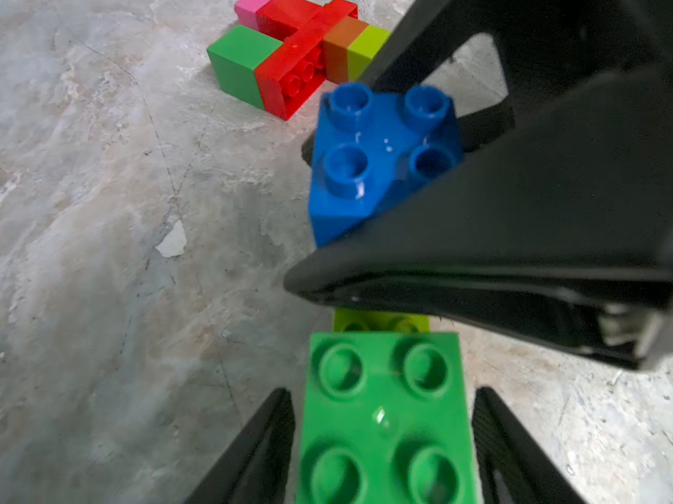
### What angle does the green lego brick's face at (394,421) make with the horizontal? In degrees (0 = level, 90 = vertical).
10°

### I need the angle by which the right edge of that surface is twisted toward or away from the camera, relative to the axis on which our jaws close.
4° away from the camera

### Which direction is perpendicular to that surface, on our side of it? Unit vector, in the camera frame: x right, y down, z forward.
[-0.05, -0.28, -0.96]

